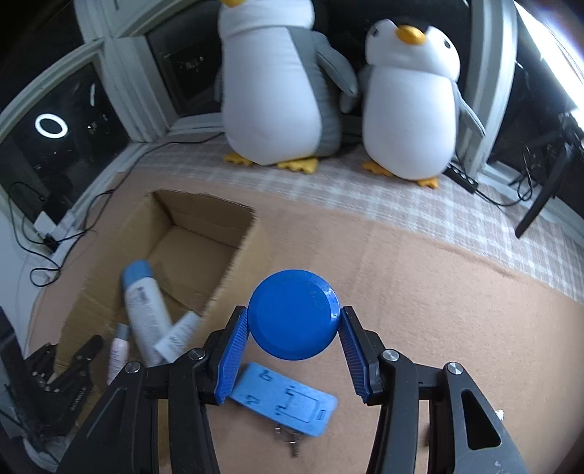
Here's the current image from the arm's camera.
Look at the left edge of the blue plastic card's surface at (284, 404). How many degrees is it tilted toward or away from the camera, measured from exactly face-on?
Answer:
Away from the camera by 2 degrees.
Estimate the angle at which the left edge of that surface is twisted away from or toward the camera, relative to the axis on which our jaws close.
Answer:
Away from the camera by 1 degree.
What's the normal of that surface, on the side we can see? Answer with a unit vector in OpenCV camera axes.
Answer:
(-0.01, -0.73, -0.68)
